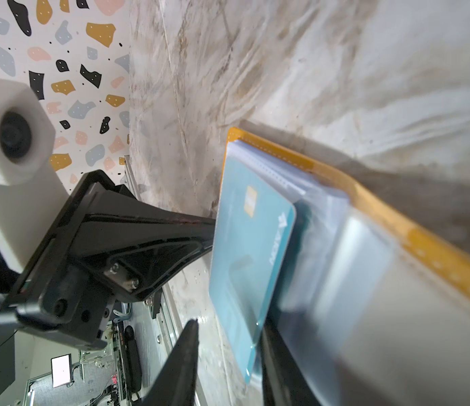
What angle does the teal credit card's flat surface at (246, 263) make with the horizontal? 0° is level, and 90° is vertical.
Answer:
4°
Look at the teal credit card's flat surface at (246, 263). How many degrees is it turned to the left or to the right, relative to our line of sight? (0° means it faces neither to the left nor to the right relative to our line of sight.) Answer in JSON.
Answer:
{"direction": "left", "degrees": 59}
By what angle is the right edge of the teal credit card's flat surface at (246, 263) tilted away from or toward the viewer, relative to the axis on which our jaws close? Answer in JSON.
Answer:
{"direction": "toward", "degrees": 63}
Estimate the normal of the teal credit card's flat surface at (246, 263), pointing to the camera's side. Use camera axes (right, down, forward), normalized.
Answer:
x=-0.87, y=0.02, z=-0.49
